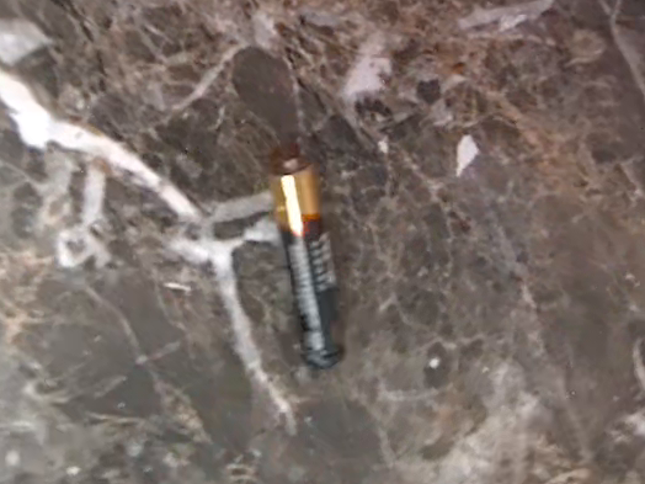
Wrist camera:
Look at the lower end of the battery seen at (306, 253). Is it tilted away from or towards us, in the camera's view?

away from us

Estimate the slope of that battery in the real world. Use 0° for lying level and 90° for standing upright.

1 deg

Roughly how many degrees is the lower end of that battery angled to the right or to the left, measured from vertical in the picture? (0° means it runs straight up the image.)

11 deg to the right

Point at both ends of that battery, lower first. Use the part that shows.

(328, 367) and (286, 145)

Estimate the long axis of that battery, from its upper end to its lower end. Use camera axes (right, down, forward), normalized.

[0.17, 0.88, 0.44]

